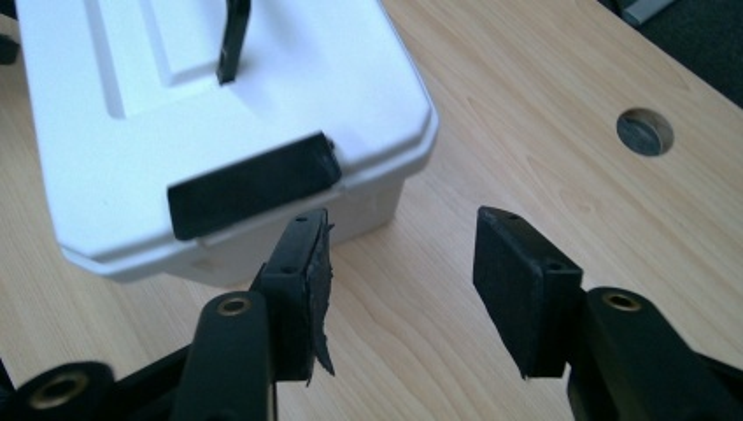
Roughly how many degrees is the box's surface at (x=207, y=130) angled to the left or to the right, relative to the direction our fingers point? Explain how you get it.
Normal (right, down, forward): [-0.01, -0.31, -0.95]
Fingers: [-0.01, -0.29, 0.96]
Result: to the left by 2 degrees
